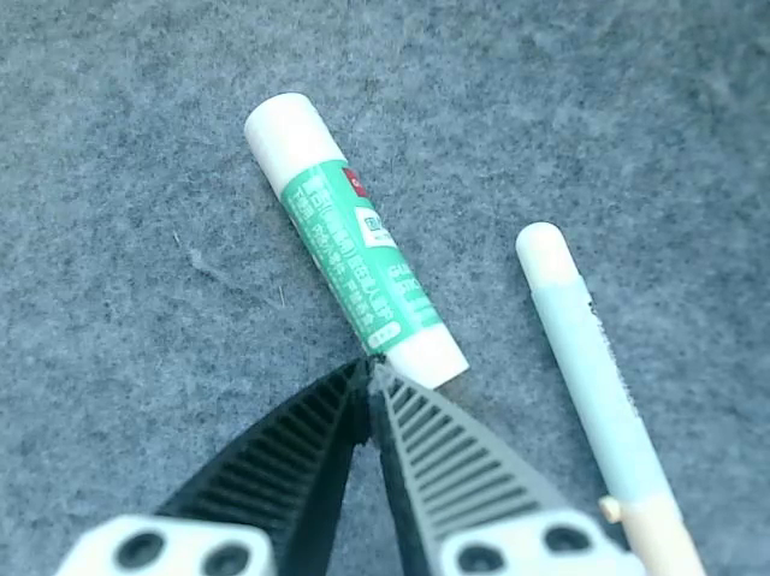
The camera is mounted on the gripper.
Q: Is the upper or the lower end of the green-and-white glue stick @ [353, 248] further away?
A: The upper end
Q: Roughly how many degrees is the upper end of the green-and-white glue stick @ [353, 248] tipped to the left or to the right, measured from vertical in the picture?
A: 30 degrees to the left
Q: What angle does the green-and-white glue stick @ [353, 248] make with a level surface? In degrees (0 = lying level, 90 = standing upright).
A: 1 degree
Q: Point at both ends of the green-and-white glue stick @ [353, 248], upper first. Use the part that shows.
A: [268, 99] and [433, 389]
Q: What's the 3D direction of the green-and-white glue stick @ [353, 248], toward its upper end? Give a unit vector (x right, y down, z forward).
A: [-0.49, -0.85, 0.19]
